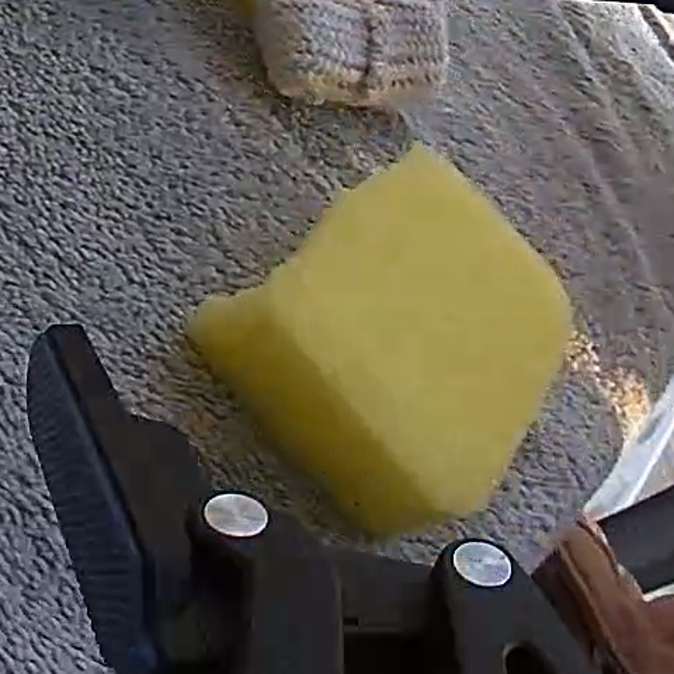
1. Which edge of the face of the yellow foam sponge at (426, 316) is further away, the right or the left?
right
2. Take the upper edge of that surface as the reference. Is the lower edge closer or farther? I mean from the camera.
closer
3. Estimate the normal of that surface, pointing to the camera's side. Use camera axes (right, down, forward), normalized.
[0.56, -0.38, -0.74]
